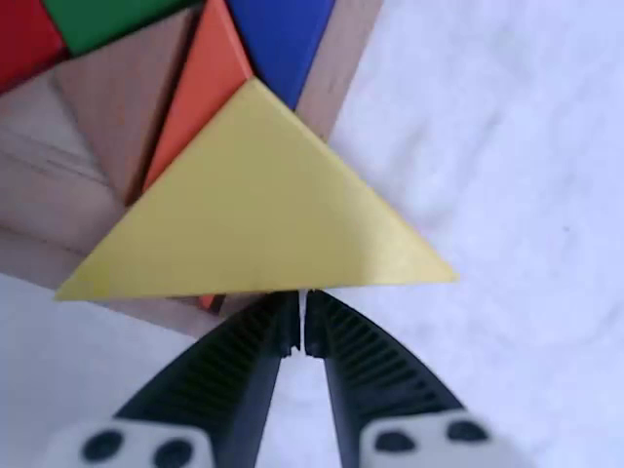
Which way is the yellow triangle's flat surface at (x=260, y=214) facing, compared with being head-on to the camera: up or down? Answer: down
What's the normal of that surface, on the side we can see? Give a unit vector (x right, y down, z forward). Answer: [-0.05, 0.33, -0.94]
